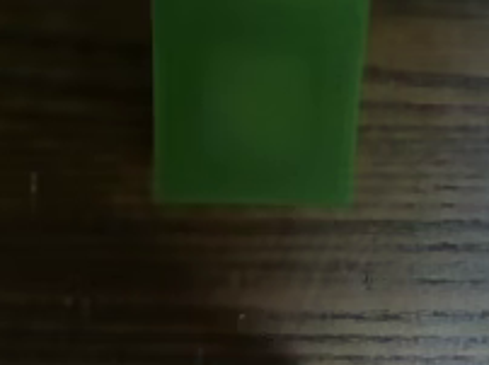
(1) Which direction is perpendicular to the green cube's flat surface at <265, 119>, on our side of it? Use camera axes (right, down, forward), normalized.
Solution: x=0.06, y=0.13, z=-0.99
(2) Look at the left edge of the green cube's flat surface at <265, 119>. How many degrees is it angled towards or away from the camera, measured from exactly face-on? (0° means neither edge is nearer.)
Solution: Towards by 5 degrees.
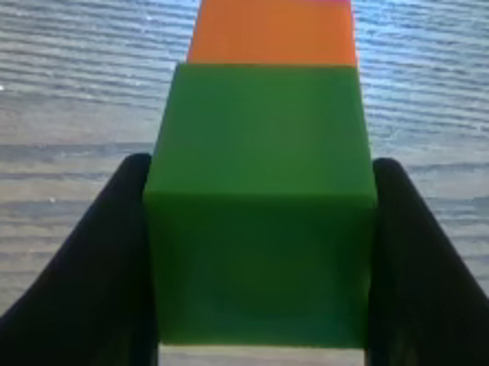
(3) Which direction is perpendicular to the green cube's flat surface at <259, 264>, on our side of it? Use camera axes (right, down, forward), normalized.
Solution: x=-0.07, y=0.55, z=-0.83
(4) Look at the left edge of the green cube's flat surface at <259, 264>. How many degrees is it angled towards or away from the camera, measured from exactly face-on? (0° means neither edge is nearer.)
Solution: Away by 4 degrees.
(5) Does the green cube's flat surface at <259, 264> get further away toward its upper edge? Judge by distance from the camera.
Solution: No.
